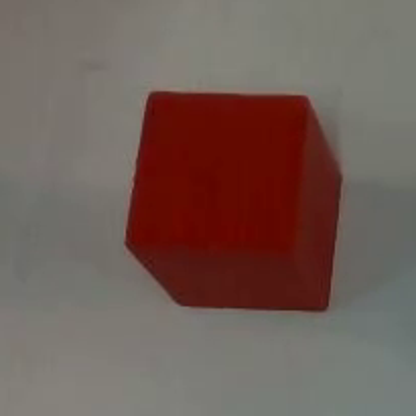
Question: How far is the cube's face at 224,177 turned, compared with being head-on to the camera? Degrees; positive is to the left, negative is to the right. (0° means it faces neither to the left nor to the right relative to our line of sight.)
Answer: 17

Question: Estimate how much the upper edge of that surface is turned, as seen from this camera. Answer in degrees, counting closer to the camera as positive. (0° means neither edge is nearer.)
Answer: -30

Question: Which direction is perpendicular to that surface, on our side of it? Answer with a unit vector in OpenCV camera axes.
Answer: [-0.27, -0.46, -0.85]

